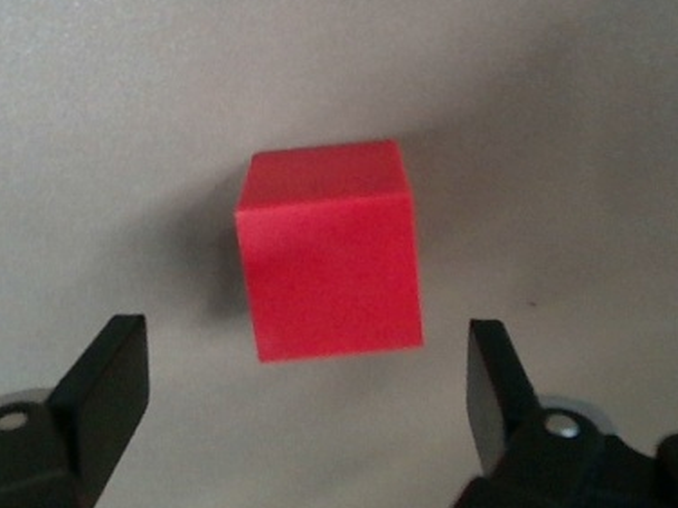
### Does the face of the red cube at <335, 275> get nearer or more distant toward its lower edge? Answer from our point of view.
more distant

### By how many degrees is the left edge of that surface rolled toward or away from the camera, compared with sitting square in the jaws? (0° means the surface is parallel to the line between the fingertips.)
0 deg

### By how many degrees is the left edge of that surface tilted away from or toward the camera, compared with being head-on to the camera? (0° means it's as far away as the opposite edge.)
away from the camera by 1 deg

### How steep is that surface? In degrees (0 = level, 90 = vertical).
1 deg

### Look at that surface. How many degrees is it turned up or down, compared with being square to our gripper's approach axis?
down by 9 deg

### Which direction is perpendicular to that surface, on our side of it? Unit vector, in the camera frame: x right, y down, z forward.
(-0.01, 0.43, -0.90)

